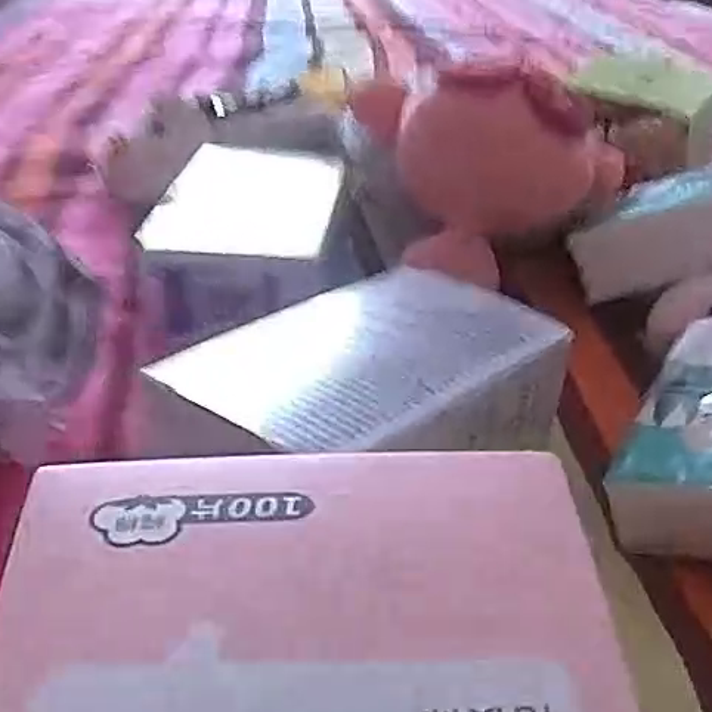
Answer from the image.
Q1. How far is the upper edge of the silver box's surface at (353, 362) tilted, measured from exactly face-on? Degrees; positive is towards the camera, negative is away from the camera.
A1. -60

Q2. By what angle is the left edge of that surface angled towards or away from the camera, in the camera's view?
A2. 6° towards the camera.

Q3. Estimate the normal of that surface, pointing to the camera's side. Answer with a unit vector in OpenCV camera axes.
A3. [0.06, -0.87, -0.49]

